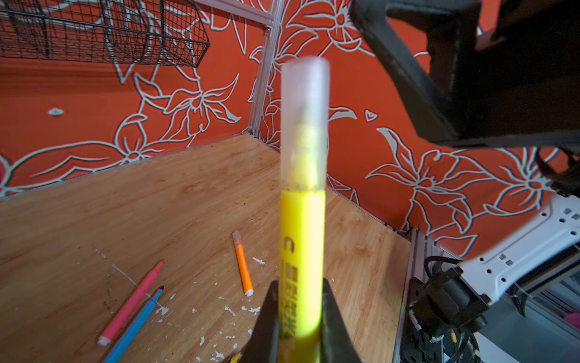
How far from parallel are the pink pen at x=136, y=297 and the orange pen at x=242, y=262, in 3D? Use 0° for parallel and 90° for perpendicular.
31°

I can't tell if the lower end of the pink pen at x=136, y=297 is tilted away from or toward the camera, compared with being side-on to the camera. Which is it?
toward the camera

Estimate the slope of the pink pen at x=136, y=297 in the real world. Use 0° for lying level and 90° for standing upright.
1°

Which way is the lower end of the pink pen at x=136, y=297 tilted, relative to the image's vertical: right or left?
left

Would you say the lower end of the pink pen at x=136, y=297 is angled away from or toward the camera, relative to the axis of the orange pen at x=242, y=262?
away from the camera

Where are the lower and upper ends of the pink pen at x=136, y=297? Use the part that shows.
x=100, y=345 and x=163, y=259

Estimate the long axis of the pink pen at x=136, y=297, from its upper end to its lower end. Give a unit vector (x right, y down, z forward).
x=-0.14, y=0.54, z=-0.83

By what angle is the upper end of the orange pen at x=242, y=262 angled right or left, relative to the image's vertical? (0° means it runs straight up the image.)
left by 12°

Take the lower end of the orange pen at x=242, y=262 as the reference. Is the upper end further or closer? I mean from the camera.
further

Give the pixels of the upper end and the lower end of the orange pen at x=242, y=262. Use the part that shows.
x=235, y=230 and x=249, y=296

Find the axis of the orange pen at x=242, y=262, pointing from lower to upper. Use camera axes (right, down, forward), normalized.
x=-0.37, y=-0.62, z=0.69

